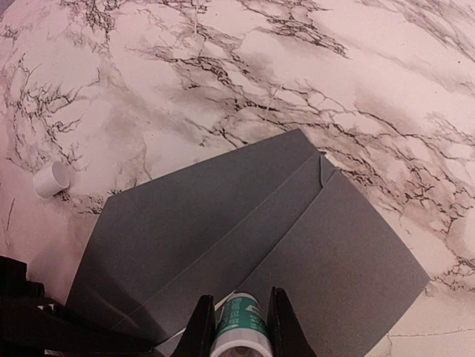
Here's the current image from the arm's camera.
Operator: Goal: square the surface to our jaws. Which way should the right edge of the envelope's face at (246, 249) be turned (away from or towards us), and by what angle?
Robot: Turn it away from us by 6 degrees.
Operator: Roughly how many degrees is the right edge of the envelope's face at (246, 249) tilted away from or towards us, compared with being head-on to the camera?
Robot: Towards us by 3 degrees.
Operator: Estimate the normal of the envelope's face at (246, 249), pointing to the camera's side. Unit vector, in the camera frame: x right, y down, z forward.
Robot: [-0.08, -0.27, -0.96]
